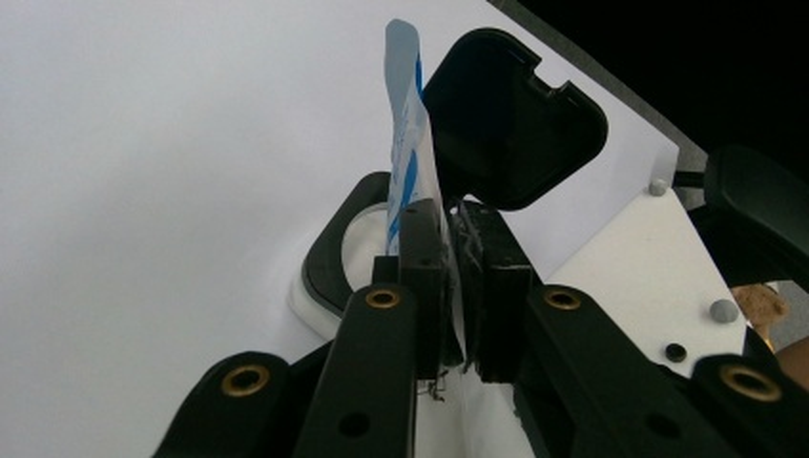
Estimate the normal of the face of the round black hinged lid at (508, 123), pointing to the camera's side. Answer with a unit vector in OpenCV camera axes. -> [-0.39, 0.67, -0.63]
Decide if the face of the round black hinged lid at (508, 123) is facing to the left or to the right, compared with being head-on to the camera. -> to the left
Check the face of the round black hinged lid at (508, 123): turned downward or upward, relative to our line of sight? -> downward
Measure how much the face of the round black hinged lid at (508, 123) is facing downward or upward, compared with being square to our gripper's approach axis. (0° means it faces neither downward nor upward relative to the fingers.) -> downward by 28 deg
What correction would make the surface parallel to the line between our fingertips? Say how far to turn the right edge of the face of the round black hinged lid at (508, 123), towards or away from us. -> turn it away from us by 22 deg
